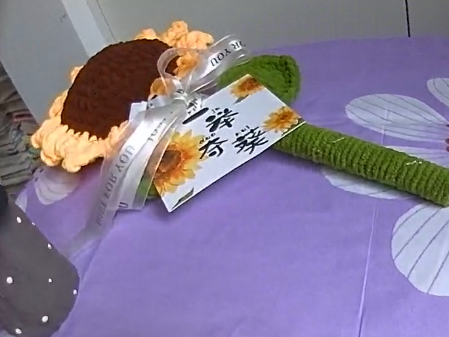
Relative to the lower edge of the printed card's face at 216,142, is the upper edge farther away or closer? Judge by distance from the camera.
farther away
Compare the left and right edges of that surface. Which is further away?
left
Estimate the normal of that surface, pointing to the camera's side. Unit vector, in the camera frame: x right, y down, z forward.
(-0.36, -0.63, -0.69)
